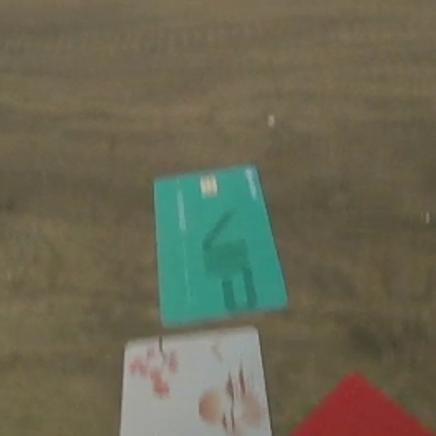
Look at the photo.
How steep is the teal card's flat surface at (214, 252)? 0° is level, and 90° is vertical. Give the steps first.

Normal (right, down, forward): (-0.09, -0.67, -0.74)
Up: (-0.09, -0.66, -0.74)
Result: 1 degree

